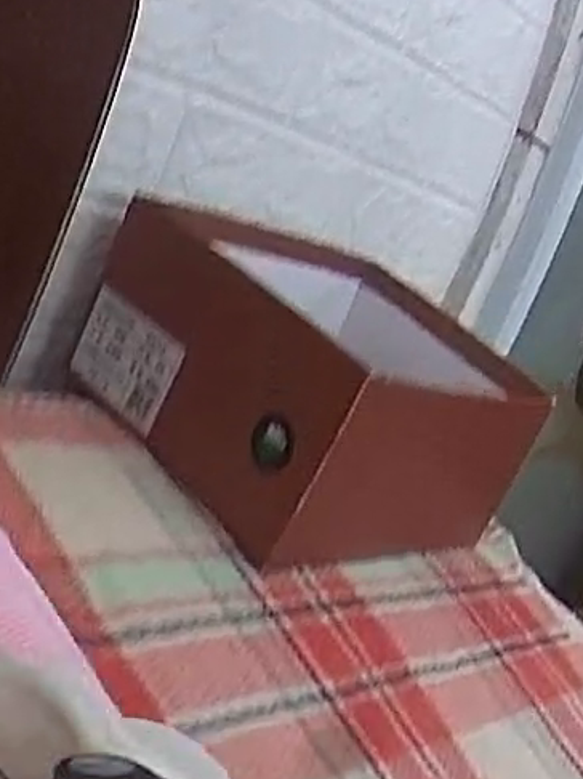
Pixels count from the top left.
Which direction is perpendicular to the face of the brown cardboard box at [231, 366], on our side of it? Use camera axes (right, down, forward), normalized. (-0.54, -0.04, -0.84)
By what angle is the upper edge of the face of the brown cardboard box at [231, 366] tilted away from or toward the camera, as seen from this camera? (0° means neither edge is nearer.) Away by 3 deg.
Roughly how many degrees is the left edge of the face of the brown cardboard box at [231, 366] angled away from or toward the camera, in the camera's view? Away by 35 deg.
